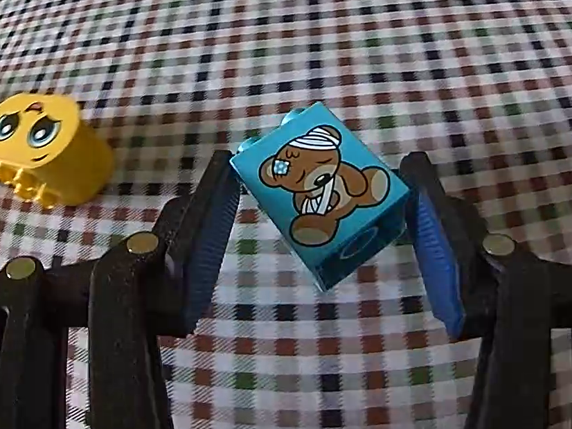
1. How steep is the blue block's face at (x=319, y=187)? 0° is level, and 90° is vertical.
2 degrees
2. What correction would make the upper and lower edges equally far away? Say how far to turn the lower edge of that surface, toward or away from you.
Turn it away from me by 28 degrees
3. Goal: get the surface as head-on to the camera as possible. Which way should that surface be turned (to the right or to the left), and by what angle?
Turn it right by 8 degrees
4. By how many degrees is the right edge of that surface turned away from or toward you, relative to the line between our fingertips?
Toward by 7 degrees
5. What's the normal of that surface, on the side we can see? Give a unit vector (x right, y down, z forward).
[-0.18, -0.41, -0.89]
